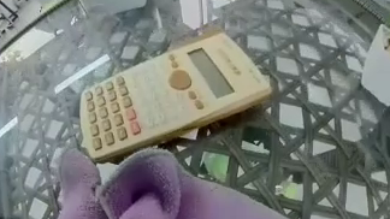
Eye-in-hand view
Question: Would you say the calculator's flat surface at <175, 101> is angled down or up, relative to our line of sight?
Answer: up

